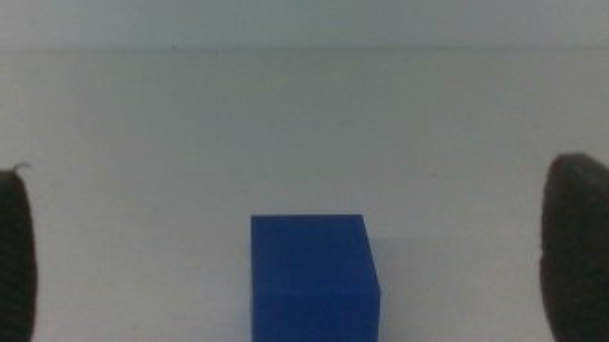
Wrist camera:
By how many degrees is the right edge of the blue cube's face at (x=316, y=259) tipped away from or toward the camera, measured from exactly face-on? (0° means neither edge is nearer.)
2° away from the camera
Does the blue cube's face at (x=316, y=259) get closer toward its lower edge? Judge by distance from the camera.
yes
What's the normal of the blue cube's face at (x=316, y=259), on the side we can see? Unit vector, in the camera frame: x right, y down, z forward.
(0.02, -0.82, -0.58)
